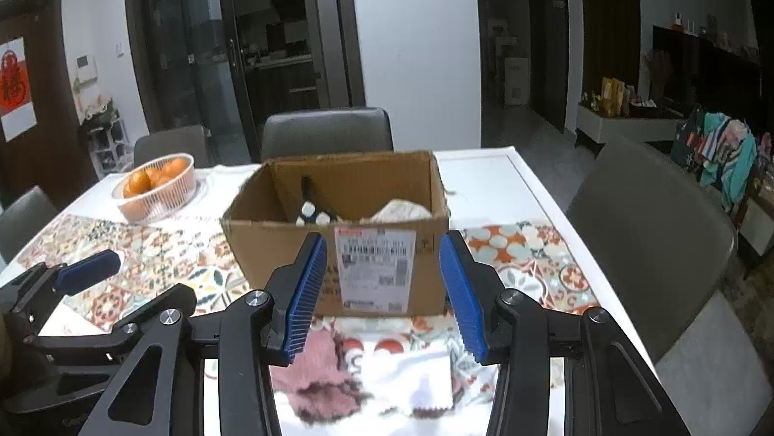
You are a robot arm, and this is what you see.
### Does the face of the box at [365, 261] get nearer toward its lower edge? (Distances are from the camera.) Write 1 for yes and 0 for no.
0

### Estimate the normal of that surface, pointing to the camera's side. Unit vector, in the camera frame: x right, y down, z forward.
[-0.04, 0.61, -0.79]

